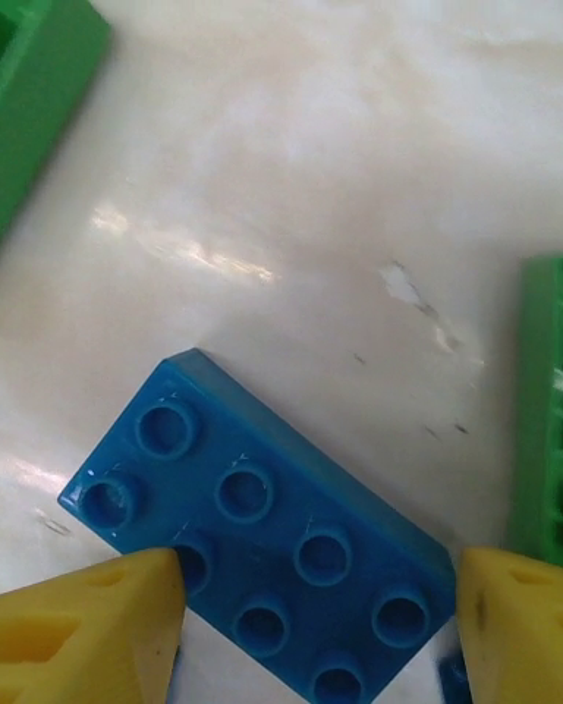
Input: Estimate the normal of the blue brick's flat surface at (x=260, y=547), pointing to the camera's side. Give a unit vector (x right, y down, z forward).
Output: x=-0.11, y=0.11, z=-0.99
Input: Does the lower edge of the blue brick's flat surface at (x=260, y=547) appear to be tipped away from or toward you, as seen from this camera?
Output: Away.
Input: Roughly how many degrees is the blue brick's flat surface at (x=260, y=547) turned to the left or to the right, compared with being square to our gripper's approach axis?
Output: 3° left.
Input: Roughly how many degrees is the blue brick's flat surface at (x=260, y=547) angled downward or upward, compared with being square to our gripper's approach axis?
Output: 19° up.
